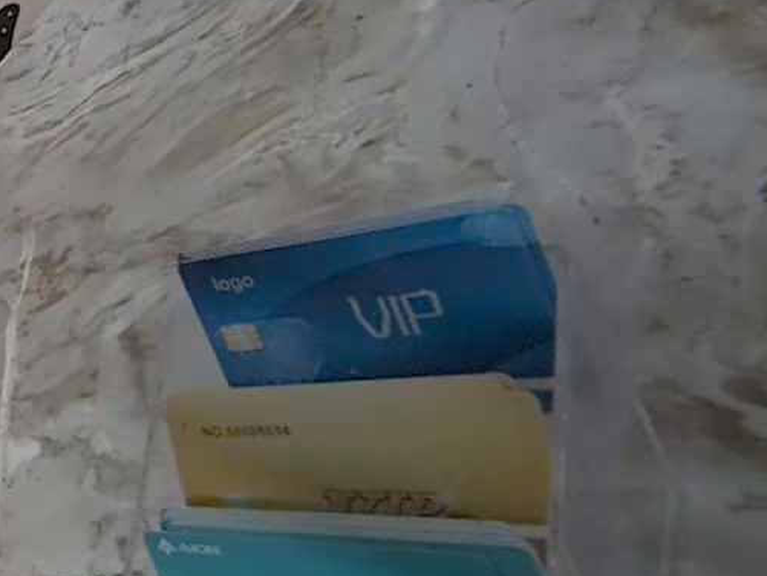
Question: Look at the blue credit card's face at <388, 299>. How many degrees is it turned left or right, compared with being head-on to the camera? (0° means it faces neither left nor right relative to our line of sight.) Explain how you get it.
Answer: Normal (right, down, forward): (-0.31, 0.49, -0.82)
Result: 21° left.

